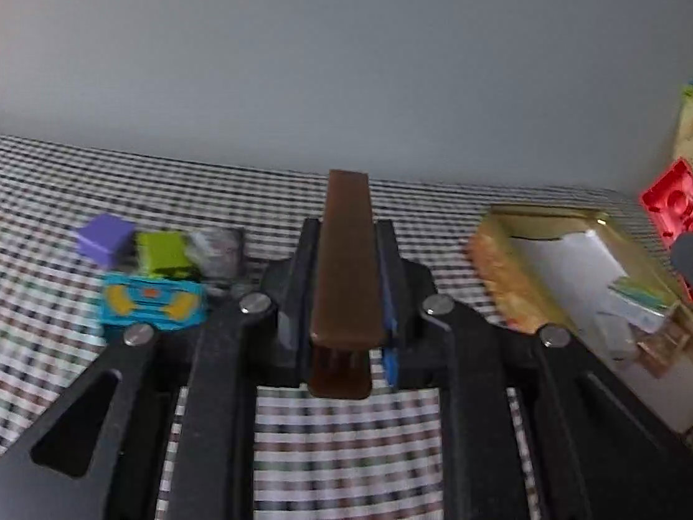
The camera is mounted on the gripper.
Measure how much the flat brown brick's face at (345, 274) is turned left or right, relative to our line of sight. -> 7 deg right
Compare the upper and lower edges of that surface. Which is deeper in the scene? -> the upper edge
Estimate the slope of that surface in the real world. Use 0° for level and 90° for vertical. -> 7 deg
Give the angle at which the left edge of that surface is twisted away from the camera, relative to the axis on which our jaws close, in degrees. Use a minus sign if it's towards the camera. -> -5
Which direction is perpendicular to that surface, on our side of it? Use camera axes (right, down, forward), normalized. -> [0.09, -0.76, -0.65]
